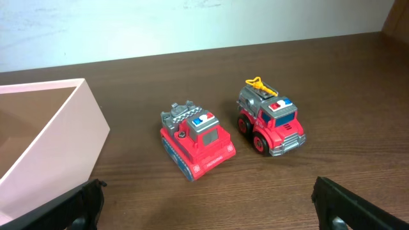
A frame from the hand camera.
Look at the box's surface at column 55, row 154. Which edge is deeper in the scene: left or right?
Right.

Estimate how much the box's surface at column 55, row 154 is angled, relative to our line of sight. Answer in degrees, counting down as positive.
-2

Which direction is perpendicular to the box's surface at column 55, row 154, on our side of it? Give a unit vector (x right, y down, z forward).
x=1.00, y=-0.07, z=0.02

